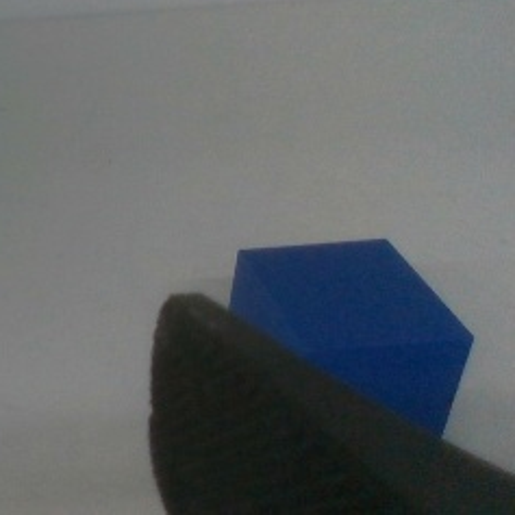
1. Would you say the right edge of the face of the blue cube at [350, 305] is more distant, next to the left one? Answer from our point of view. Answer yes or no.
Yes
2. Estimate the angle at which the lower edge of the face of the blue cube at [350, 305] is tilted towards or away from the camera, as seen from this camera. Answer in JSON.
{"direction": "towards", "degrees": 51}
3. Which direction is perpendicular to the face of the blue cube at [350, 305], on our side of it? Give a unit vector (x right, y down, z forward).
(0.15, -0.79, -0.60)
